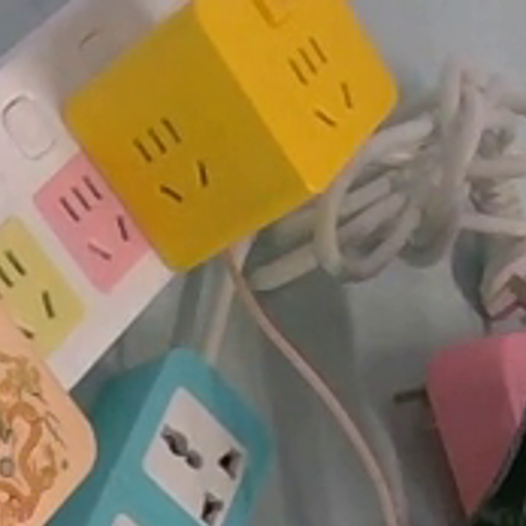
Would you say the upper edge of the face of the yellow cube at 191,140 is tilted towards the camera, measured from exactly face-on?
Yes.
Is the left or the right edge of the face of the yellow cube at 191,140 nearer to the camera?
Right.
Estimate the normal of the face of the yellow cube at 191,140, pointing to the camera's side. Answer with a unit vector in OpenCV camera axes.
(-0.43, 0.49, -0.75)
